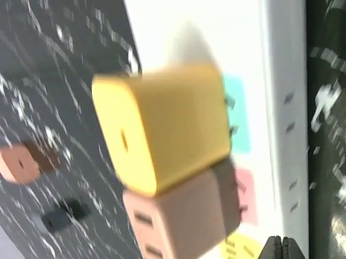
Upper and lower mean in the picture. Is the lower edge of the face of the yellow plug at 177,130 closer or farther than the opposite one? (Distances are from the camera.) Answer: Farther
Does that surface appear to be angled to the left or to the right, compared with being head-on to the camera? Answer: To the right
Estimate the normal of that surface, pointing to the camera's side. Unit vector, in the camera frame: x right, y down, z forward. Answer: x=0.60, y=0.11, z=-0.79
